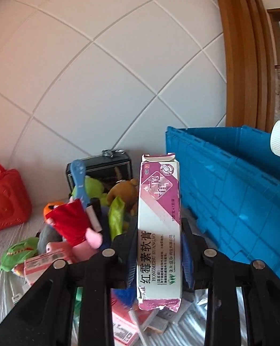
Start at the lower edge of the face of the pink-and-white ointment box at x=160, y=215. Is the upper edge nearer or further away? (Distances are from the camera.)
Further away
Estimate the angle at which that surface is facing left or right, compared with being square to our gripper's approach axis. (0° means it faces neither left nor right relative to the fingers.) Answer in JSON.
{"direction": "left", "degrees": 4}
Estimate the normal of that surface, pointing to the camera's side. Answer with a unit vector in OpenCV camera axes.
x=-0.13, y=-0.47, z=-0.88
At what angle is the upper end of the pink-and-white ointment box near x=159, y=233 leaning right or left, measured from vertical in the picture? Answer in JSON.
{"direction": "none", "degrees": 0}
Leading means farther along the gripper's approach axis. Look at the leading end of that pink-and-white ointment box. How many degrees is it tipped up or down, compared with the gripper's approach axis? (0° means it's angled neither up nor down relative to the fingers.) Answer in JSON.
{"direction": "up", "degrees": 51}
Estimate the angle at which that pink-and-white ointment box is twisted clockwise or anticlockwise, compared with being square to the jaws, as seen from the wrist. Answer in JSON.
{"direction": "none", "degrees": 0}
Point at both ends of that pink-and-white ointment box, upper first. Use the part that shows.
x=158, y=153 and x=159, y=312
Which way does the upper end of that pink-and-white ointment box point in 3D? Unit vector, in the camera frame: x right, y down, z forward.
x=0.04, y=-0.90, z=0.44
